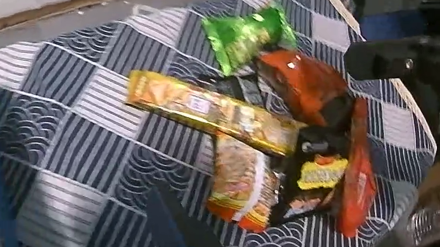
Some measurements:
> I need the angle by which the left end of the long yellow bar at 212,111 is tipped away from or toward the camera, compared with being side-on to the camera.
4° toward the camera
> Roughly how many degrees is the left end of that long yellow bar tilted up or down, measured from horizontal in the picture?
19° up
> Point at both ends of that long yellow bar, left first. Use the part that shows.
126,82 and 297,142
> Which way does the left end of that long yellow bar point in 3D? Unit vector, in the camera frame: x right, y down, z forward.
[-0.94, -0.32, -0.10]
